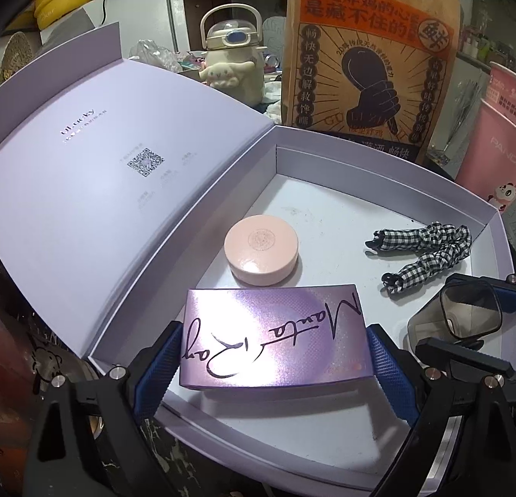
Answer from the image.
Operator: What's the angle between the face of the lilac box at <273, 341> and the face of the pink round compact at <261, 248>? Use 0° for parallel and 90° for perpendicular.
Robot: 3°
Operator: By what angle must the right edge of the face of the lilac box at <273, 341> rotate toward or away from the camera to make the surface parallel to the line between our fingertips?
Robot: turn it 1° toward the camera
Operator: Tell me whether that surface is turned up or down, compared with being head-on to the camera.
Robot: up
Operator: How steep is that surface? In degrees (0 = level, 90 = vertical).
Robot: 3°
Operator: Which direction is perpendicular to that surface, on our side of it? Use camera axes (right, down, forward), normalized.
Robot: [-0.02, -0.59, -0.81]
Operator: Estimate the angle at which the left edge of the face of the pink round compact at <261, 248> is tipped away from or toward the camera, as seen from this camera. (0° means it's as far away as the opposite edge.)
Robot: 2° away from the camera
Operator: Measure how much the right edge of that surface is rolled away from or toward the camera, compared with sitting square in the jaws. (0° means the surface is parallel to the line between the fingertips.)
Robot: 0°
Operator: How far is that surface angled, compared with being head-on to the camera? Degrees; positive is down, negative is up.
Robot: -33
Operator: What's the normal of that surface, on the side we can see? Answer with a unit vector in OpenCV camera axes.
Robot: [-0.04, -0.55, -0.83]
